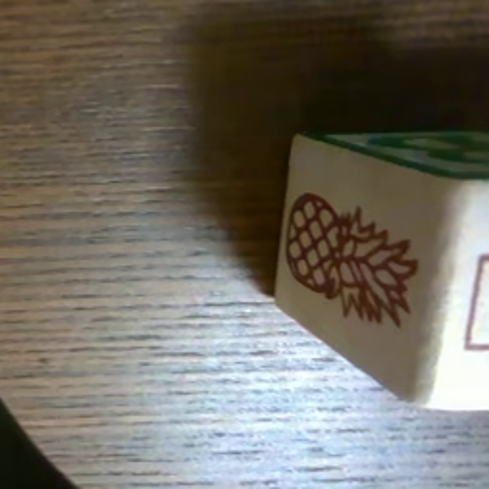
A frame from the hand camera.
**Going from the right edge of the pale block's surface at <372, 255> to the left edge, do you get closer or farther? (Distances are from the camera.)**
Farther

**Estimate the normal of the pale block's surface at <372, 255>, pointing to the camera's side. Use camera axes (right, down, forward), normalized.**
(-0.86, 0.04, -0.51)

